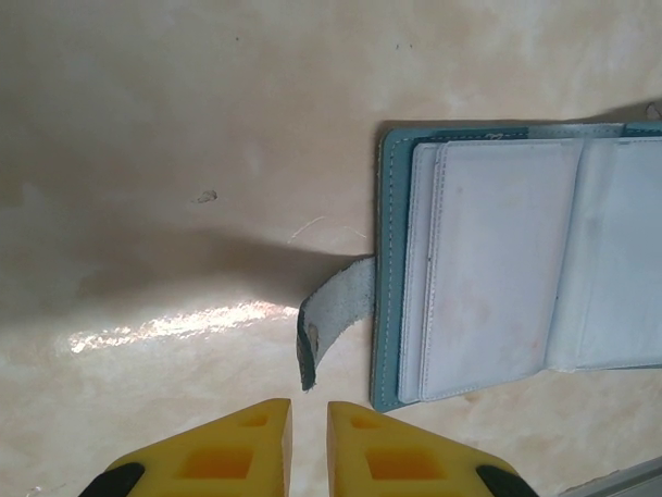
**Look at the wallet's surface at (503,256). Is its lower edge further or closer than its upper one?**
Further

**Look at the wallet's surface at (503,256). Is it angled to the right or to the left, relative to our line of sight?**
Right

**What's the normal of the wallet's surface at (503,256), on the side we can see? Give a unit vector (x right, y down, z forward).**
[0.35, 0.26, -0.90]

